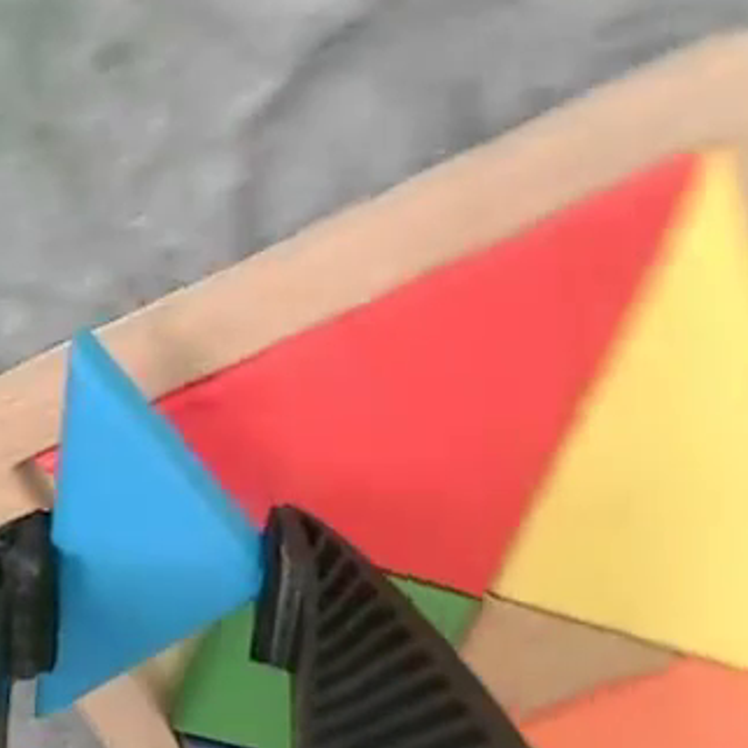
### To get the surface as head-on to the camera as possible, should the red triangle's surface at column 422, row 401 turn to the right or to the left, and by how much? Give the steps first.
Normal (right, down, forward): (0.32, 0.34, -0.89)
Result: Turn it 22° left

